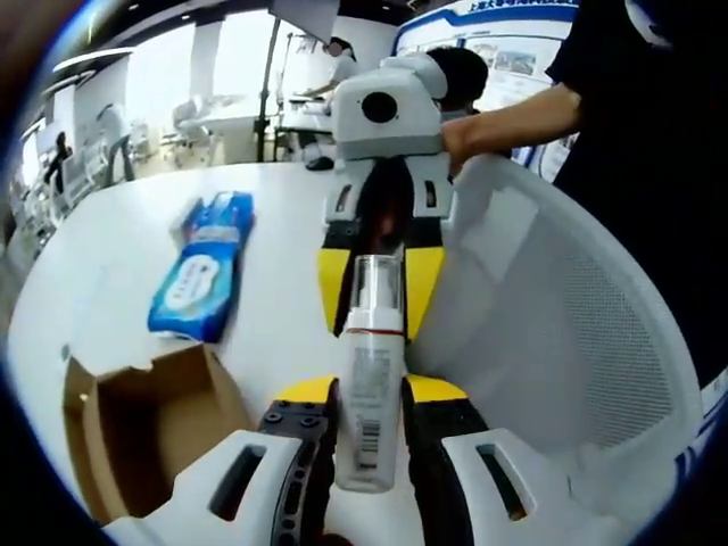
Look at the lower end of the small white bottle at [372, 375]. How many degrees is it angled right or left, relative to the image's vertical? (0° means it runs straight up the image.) Left by 4 deg
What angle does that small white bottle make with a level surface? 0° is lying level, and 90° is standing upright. 22 deg
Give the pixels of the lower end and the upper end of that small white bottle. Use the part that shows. [362, 492] and [380, 255]
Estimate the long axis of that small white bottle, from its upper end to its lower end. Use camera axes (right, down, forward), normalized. (-0.09, 0.90, -0.42)
